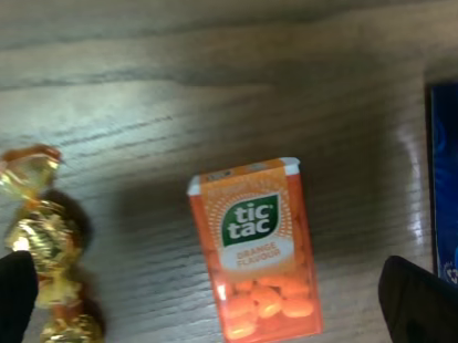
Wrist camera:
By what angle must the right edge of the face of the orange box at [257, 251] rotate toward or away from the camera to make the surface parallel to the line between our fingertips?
Turn it toward the camera by 5 degrees.
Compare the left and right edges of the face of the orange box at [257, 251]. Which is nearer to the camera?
Left.
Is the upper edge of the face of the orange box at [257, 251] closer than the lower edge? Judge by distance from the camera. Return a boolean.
True
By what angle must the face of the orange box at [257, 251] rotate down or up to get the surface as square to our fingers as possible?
Turn it down by 20 degrees.
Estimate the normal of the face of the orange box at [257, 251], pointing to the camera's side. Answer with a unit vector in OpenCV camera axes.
x=0.10, y=0.19, z=-0.98
